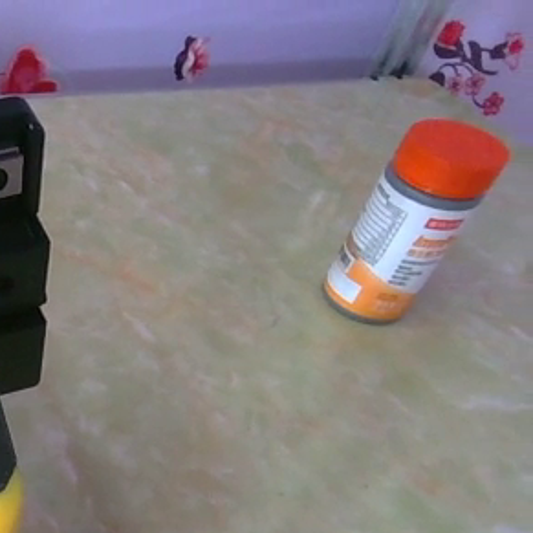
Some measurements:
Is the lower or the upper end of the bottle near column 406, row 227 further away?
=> lower
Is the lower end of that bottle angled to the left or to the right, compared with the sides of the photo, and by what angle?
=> 30 degrees left
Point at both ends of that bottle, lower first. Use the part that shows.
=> column 354, row 318 and column 466, row 124
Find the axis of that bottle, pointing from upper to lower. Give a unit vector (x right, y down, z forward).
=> (-0.30, 0.81, 0.50)
